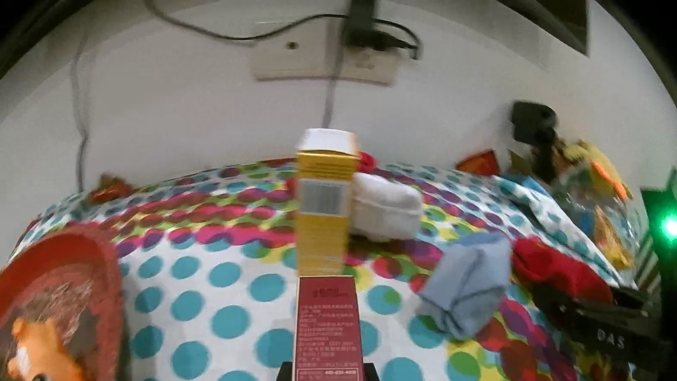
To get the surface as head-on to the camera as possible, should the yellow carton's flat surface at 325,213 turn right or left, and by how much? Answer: turn it 3° right
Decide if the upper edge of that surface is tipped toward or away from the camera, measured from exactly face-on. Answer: toward
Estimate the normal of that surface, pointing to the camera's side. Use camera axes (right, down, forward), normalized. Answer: [0.00, 0.45, -0.89]
